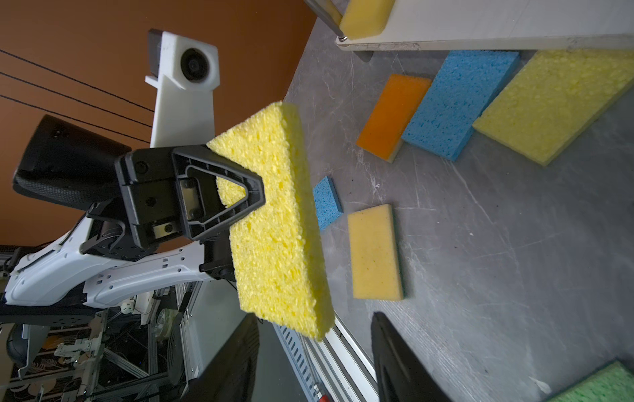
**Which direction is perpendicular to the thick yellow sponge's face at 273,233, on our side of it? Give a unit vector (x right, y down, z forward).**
(-0.60, 0.21, -0.77)

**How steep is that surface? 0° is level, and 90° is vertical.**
25°

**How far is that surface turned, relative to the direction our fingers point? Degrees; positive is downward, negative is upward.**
-13

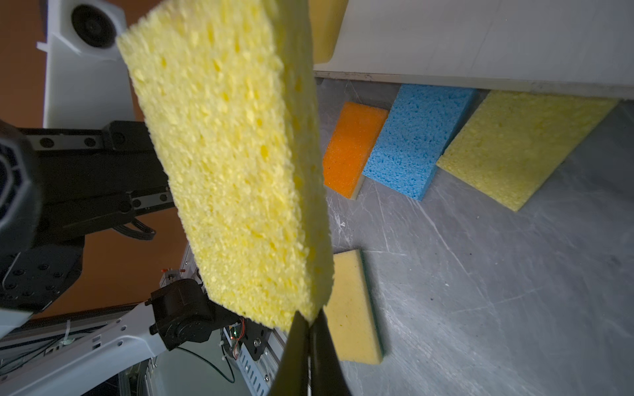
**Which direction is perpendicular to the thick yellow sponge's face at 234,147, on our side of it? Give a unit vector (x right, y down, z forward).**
(-0.50, 0.42, -0.76)

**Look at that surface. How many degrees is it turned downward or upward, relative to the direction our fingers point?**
1° downward

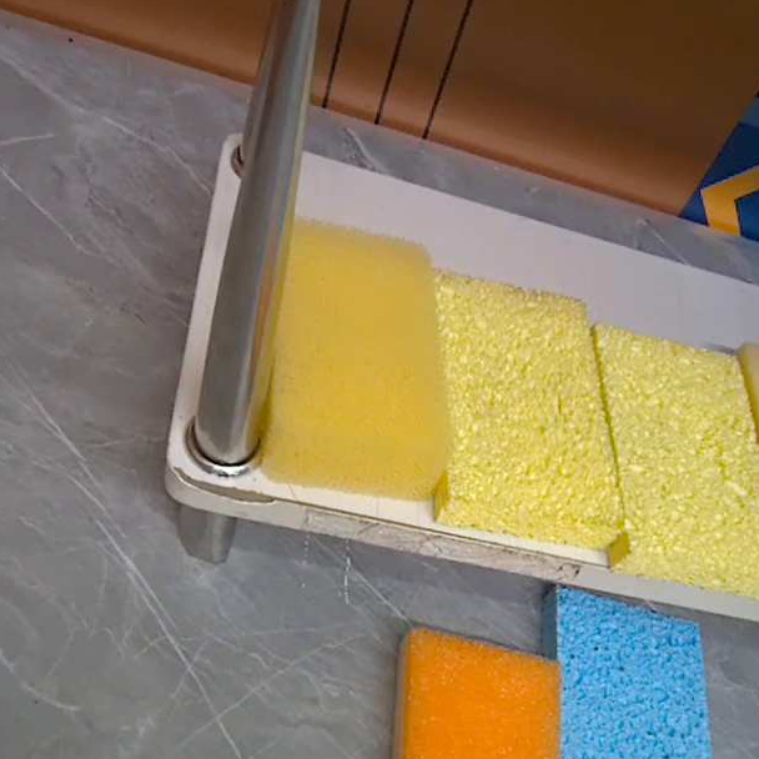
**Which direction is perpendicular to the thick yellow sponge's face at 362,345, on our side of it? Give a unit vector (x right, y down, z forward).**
(0.31, -0.66, -0.68)

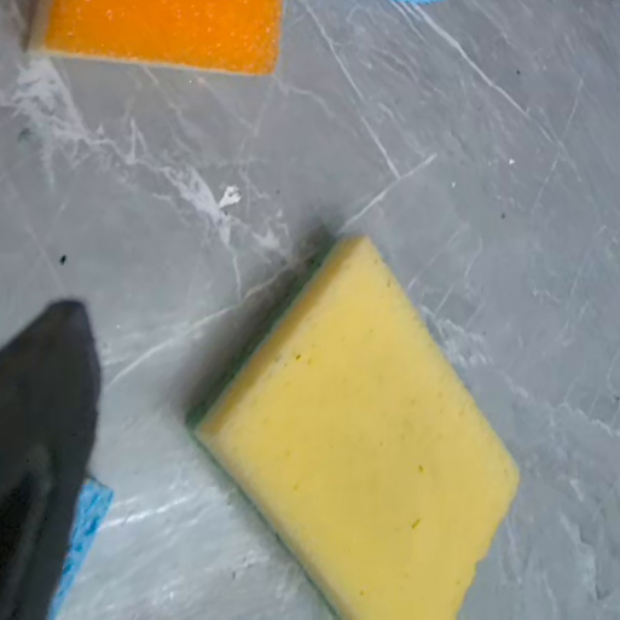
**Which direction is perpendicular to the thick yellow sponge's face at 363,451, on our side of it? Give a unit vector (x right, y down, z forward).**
(0.57, 0.14, -0.81)

